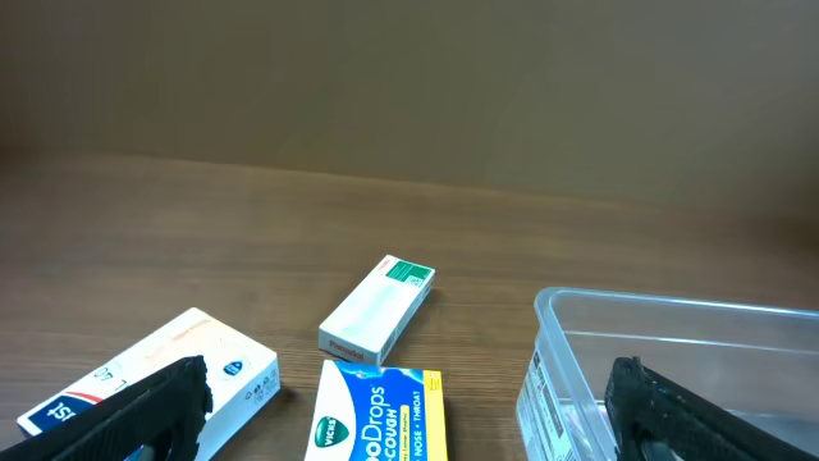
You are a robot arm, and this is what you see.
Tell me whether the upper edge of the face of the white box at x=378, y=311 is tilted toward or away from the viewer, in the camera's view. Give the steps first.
Normal (right, down, forward): (0.12, -0.85, -0.51)
Result: Away

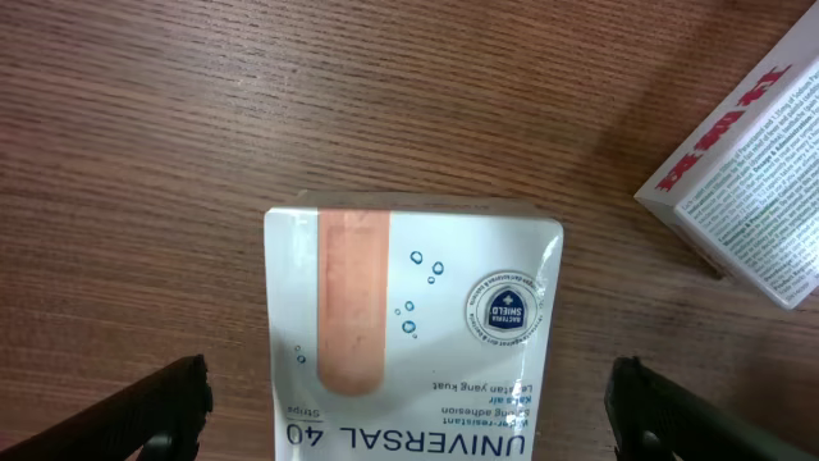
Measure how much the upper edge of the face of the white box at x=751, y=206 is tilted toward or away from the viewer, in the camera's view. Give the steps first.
Normal (right, down, forward): (-0.07, 0.22, -0.97)
Result: 13 deg toward

